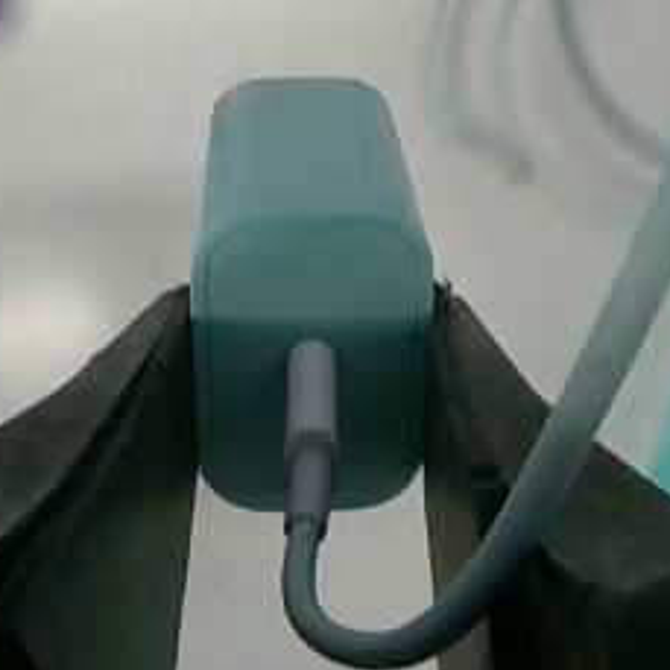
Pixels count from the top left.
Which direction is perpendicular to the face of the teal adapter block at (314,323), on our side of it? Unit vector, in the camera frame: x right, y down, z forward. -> x=0.05, y=0.40, z=-0.91
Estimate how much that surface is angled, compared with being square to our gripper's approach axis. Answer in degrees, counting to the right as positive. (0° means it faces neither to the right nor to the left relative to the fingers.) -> 5
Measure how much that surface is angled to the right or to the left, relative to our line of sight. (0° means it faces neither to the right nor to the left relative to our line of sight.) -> 2° to the right
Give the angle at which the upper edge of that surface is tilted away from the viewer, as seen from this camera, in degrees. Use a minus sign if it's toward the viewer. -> -23
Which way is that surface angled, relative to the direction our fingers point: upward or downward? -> upward
